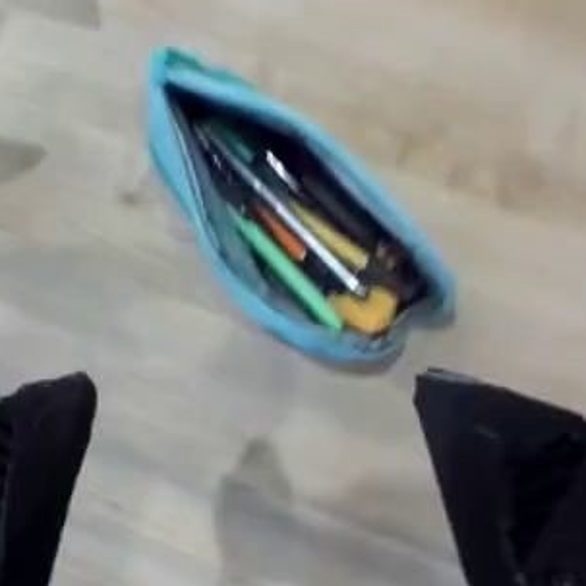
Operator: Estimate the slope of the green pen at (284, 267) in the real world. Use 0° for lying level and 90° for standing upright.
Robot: 4°
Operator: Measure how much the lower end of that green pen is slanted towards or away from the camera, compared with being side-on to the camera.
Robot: 10° towards
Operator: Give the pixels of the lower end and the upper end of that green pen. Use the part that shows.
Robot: (340, 329) and (227, 205)
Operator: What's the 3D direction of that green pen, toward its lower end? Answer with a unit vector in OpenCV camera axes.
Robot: x=0.67, y=0.73, z=-0.14
